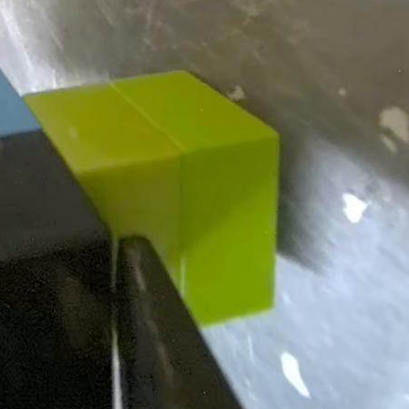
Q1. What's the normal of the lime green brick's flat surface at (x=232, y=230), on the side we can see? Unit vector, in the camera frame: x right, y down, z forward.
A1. (0.57, 0.42, -0.71)

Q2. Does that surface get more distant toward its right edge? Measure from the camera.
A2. yes

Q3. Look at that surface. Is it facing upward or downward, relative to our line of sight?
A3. down

